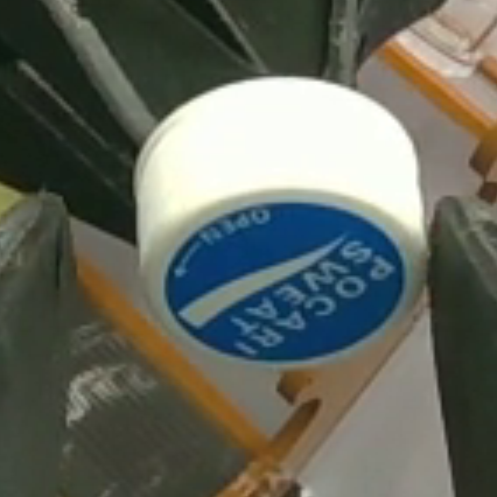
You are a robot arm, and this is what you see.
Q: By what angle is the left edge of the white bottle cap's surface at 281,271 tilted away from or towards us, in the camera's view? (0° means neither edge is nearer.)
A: 2° towards us
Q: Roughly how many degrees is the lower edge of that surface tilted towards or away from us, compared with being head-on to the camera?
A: 47° away from us
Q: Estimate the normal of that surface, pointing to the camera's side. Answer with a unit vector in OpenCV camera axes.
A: [0.00, 0.72, -0.69]
